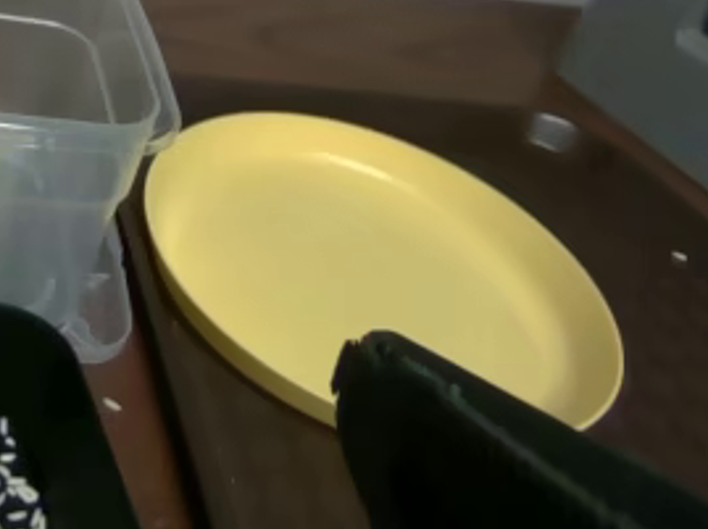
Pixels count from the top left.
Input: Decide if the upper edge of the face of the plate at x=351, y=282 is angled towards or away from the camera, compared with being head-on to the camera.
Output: Away
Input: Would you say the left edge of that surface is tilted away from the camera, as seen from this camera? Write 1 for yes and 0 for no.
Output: 0
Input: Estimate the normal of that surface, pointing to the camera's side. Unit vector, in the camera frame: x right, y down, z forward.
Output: [0.37, -0.72, -0.59]
